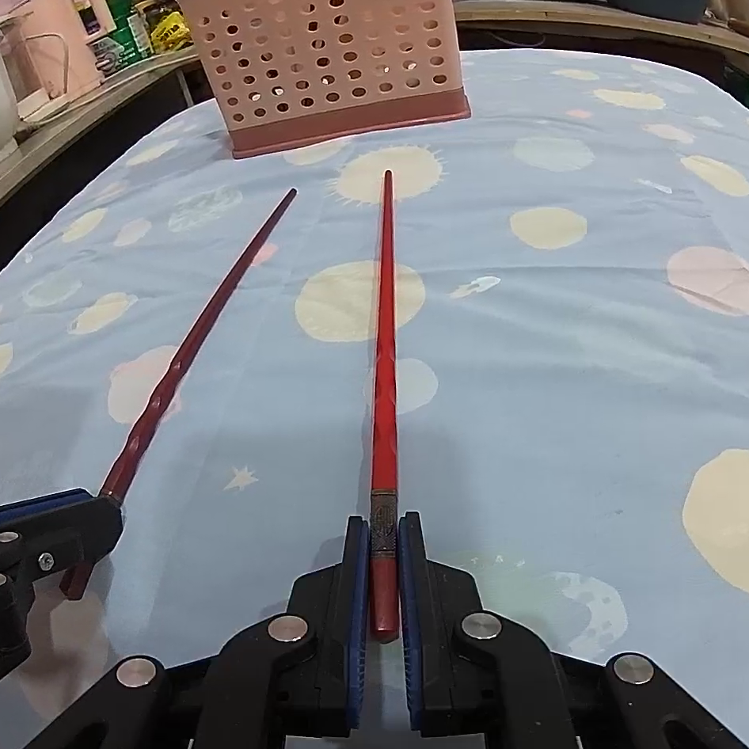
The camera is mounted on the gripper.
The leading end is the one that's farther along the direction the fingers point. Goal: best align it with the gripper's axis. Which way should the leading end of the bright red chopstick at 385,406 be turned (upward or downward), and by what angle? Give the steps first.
Ends: upper 387,169; lower 383,642
Axis, lower to upper (right, down, forward): (0.02, -0.73, 0.69)
Fingers: (0.02, -0.18, 0.98)
Result: turn it down by 36°

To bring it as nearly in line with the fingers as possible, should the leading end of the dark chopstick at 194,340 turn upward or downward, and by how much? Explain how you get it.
Ends: upper 295,189; lower 110,501
Axis, lower to upper (right, down, forward): (0.22, -0.75, 0.62)
Fingers: (0.02, -0.18, 0.98)
Result: turn it down by 40°

